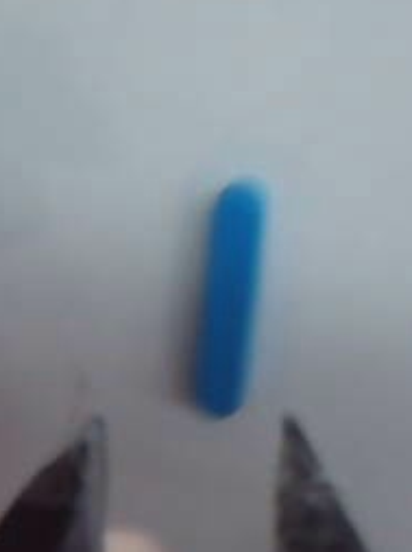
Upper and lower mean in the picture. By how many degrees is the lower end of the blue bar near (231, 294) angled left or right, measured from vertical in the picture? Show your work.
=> Ends: lower (216, 415); upper (245, 181)
Result: Left by 7°.
